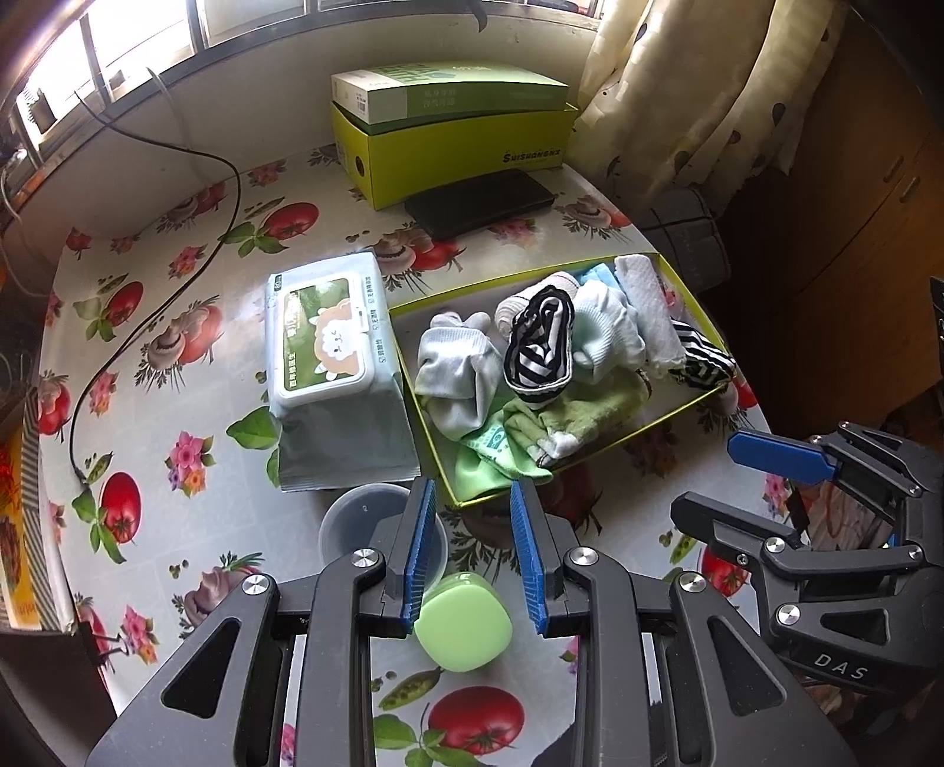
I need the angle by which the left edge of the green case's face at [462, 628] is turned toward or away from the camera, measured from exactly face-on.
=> toward the camera by 4 deg
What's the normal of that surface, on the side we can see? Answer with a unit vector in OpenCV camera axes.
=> (0.09, -0.42, -0.90)
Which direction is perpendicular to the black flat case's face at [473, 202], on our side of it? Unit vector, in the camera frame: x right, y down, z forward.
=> (0.08, -0.40, -0.91)
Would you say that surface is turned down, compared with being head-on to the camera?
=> nope
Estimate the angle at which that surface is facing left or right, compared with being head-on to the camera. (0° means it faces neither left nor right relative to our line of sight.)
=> right by 8 deg
